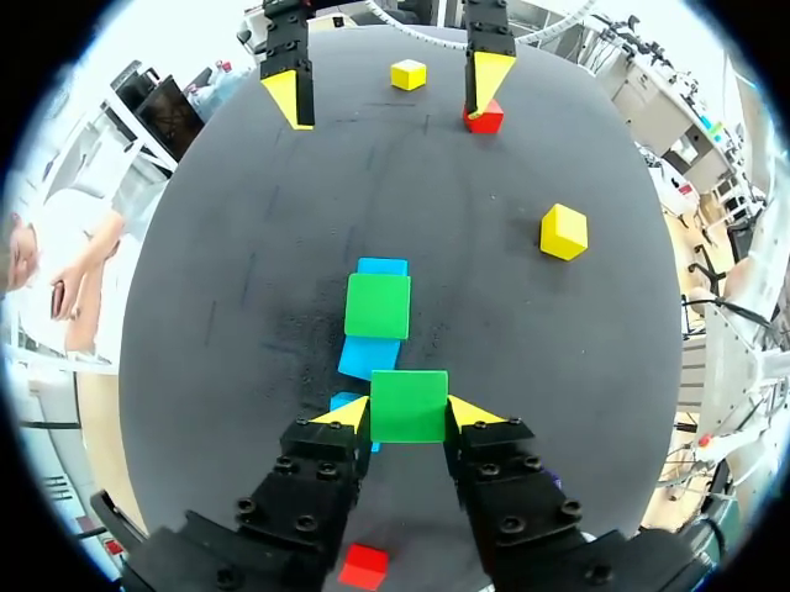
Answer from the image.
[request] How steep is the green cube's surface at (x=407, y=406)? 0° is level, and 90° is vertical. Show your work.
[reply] Normal (right, down, forward): [-0.02, -0.29, -0.96]
Up: [-0.04, -0.23, -0.97]
Result: 3°
